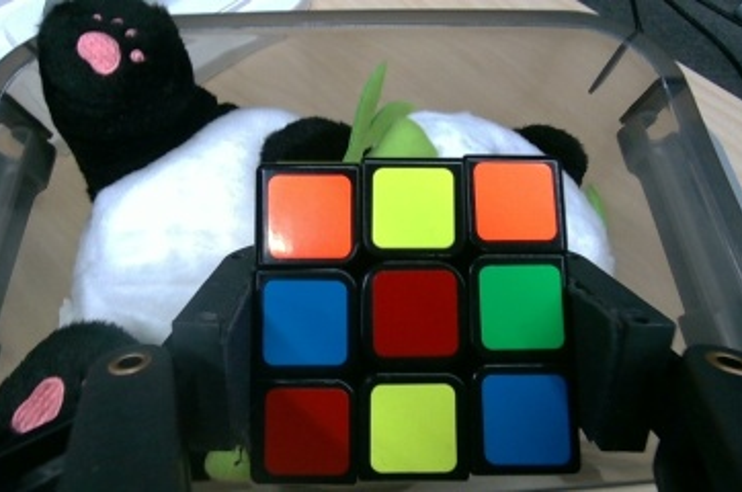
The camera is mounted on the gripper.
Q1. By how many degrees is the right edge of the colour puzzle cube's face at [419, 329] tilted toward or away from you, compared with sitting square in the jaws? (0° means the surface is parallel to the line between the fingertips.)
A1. 1° toward

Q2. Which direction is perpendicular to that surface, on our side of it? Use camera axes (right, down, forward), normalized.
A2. x=0.00, y=-0.11, z=-0.99

